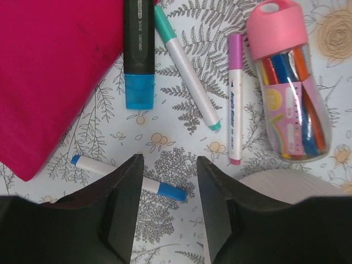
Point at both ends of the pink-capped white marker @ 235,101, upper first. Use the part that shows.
235,33 and 235,164
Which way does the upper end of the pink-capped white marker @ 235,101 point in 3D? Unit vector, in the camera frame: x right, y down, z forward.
x=-0.07, y=-0.97, z=-0.23
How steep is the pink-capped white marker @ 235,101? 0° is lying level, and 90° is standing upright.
1 deg
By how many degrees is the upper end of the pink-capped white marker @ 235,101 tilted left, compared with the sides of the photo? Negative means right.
0
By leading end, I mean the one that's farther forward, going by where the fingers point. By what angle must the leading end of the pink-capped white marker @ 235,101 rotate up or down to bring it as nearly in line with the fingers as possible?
turn it 54 deg down
